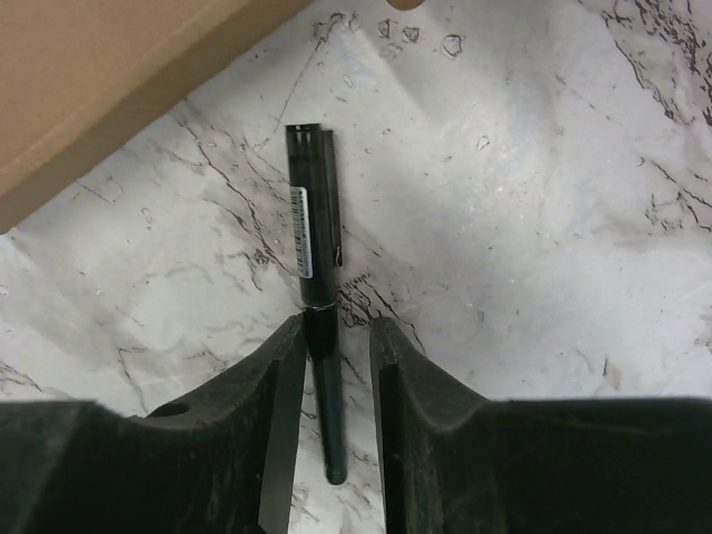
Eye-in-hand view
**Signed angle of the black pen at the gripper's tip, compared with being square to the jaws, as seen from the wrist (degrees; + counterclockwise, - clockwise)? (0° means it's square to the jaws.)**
3

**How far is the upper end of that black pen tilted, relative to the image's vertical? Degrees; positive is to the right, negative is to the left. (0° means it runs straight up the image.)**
-4

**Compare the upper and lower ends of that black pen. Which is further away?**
lower

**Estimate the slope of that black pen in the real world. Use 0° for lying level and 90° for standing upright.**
2°

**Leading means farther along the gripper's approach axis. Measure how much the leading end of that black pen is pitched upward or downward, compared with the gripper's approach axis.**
up by 61°

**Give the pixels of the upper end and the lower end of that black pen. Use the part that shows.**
<308, 125> and <336, 484>

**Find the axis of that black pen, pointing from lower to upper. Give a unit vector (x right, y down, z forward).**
(-0.04, -0.93, -0.36)

